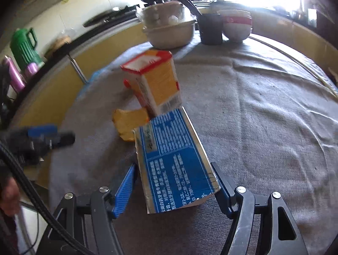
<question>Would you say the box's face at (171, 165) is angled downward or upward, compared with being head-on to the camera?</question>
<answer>Up</answer>
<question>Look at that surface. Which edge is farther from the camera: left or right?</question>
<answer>Left</answer>
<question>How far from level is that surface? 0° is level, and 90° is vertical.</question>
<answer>2°</answer>
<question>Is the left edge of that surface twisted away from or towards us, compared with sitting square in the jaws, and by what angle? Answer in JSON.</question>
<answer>{"direction": "away", "degrees": 14}</answer>
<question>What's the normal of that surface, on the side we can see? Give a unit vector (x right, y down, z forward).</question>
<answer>[-0.25, -0.60, -0.76]</answer>
